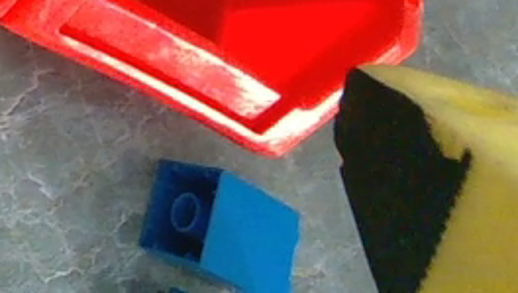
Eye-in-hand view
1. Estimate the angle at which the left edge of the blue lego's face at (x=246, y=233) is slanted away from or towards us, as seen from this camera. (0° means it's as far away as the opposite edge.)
45° towards
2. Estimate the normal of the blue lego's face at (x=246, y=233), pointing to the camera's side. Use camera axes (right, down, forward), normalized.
(0.72, 0.04, -0.69)
